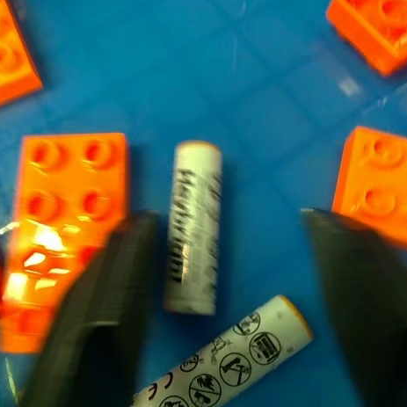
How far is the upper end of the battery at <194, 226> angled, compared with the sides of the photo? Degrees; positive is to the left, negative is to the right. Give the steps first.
Ends: upper <198, 141>; lower <190, 313>
Result: -2

